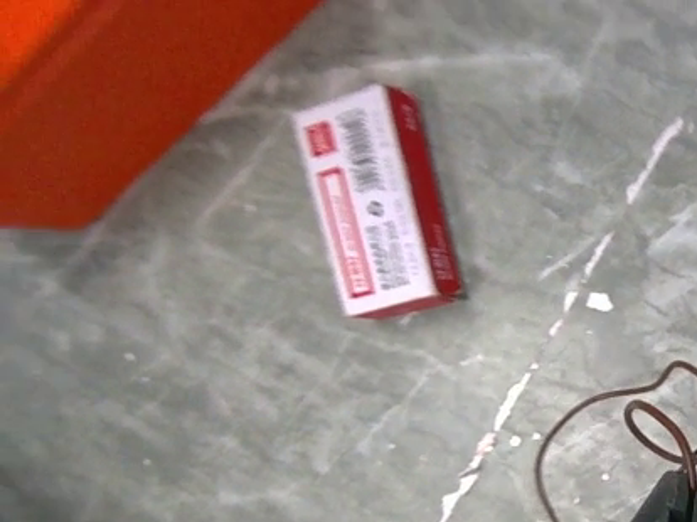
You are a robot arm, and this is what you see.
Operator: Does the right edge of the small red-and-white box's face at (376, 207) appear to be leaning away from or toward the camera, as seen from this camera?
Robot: Toward the camera.
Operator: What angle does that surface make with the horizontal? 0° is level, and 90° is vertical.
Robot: 1°.
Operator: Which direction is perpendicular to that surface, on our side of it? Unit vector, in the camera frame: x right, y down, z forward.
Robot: x=-0.66, y=0.02, z=-0.75
